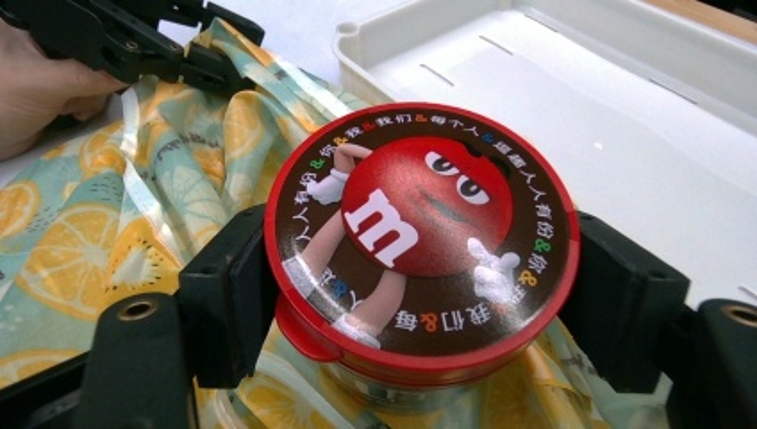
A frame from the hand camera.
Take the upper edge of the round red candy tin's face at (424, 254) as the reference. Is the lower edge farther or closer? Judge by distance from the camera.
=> closer
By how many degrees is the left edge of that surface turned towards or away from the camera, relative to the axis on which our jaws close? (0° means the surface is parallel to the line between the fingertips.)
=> 0°
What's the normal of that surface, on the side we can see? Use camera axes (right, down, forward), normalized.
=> (0.01, -0.51, -0.86)
